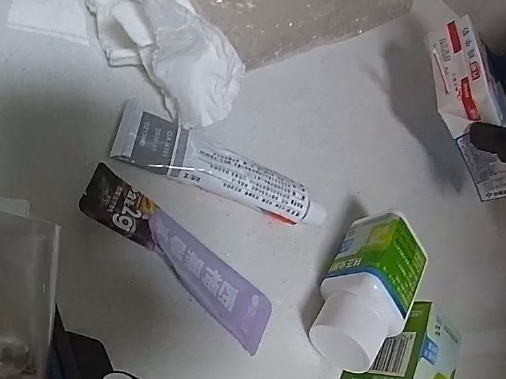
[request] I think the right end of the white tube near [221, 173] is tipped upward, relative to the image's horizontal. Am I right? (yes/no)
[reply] no
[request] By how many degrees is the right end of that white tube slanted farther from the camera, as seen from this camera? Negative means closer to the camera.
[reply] 15
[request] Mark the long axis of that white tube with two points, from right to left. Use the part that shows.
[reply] [324, 220] and [114, 131]
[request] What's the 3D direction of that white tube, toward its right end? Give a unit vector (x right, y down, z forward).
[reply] [0.88, 0.35, 0.33]
